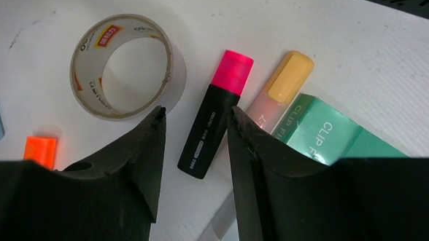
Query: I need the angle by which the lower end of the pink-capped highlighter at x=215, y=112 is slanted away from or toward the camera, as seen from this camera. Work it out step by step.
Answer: Ends: lower x=188, y=174; upper x=241, y=54
Axis, upper to lower (right, down, forward): (-0.40, 0.91, 0.04)
Result: 1 degree away from the camera.
